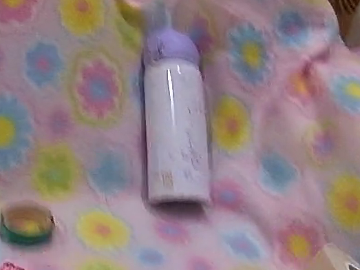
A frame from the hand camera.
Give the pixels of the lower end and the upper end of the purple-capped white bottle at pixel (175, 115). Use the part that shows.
(181, 204) and (167, 27)

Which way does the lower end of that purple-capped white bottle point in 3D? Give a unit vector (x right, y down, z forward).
[0.05, 0.95, -0.32]

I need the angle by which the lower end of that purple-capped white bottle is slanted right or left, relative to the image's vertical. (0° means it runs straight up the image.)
5 deg right

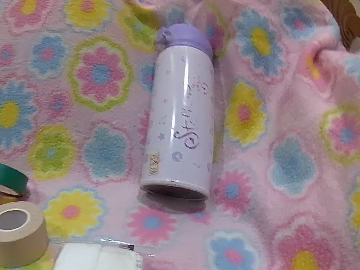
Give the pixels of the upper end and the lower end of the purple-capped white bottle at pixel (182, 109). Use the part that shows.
(185, 23) and (173, 196)

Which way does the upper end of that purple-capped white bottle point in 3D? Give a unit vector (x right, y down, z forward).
[0.11, -0.90, 0.42]

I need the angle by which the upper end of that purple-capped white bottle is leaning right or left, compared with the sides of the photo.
4 deg right

